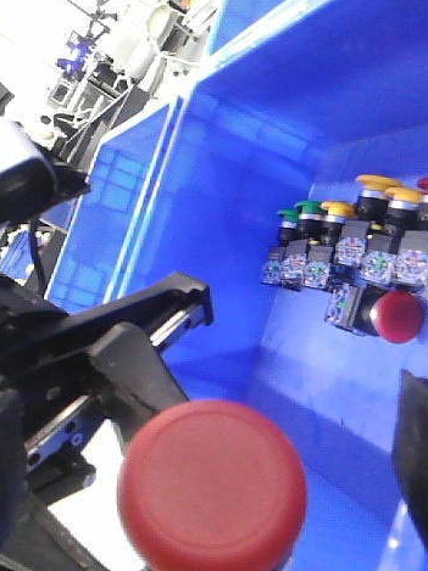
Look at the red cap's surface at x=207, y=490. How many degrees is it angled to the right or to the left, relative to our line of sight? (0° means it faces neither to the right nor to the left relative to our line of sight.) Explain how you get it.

Normal (right, down, forward): [0.00, -0.66, -0.75]
Result: 0°.

